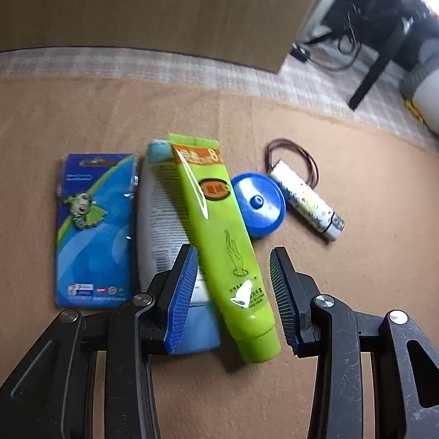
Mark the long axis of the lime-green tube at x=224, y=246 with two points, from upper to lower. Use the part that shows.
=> x=192, y=128 and x=261, y=362
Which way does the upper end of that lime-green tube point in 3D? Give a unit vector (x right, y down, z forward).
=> [-0.27, -0.95, 0.16]
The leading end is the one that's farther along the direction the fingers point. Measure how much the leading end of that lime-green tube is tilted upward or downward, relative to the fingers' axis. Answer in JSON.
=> {"direction": "up", "degrees": 58}
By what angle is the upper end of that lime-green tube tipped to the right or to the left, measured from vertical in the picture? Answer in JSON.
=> {"direction": "left", "degrees": 16}
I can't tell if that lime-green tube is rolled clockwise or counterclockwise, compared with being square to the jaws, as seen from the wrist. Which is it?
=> CCW.
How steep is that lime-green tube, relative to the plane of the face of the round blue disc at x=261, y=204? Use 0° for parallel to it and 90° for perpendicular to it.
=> 0 deg.
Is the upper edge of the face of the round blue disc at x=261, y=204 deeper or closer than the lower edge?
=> Deeper.
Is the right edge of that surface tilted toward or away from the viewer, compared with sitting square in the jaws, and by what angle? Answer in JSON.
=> {"direction": "away", "degrees": 18}
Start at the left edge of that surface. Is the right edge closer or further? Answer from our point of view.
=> Further.
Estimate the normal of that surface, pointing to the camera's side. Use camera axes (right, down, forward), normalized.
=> [0.27, -0.24, -0.93]
